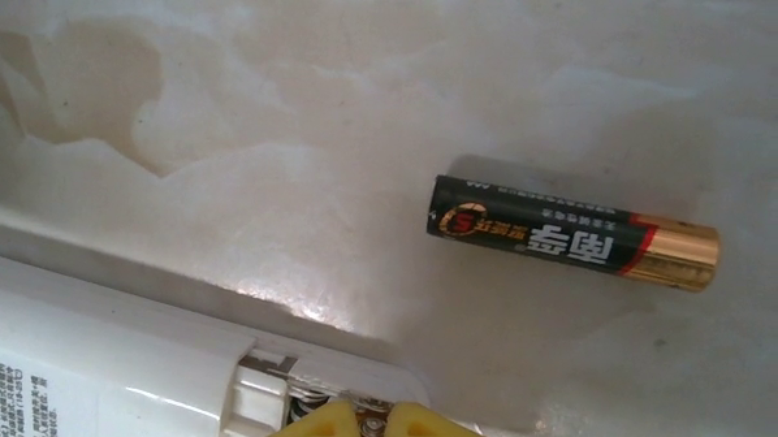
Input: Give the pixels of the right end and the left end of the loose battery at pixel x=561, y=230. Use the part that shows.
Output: x=718, y=264 and x=430, y=201
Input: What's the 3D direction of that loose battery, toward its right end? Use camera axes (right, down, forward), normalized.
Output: (0.96, 0.22, -0.16)
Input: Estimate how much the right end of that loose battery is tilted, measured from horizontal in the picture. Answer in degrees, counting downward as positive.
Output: 12
